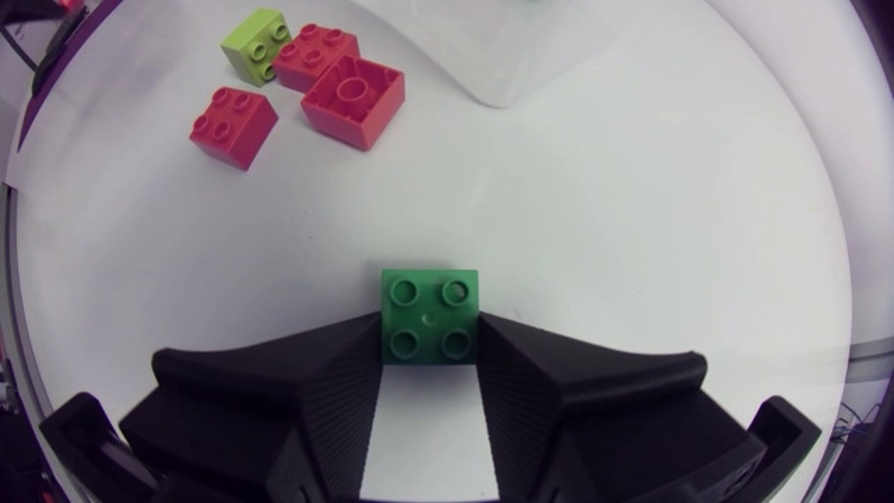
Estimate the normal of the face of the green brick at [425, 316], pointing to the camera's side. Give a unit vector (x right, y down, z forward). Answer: [0.04, -0.08, -1.00]
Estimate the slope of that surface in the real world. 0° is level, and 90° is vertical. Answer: 7°
